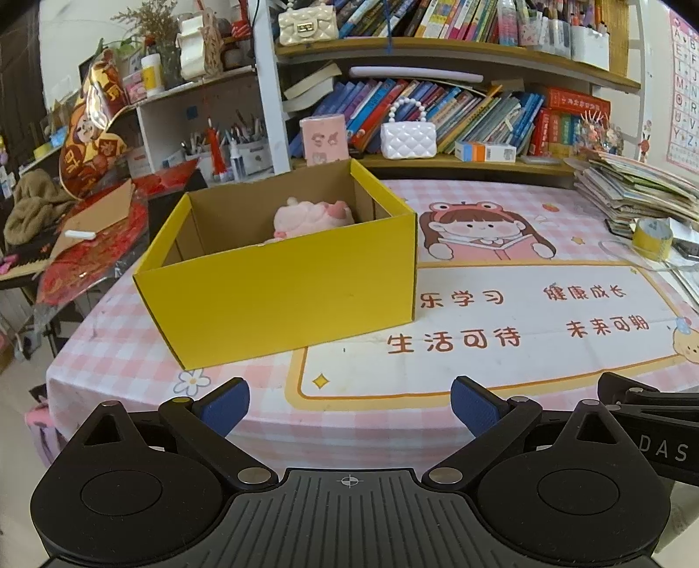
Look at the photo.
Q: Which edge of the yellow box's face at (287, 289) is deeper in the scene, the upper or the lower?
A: lower
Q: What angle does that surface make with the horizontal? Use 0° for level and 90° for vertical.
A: 89°
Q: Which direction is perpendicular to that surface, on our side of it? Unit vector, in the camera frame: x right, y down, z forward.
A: [0.23, 0.56, -0.80]
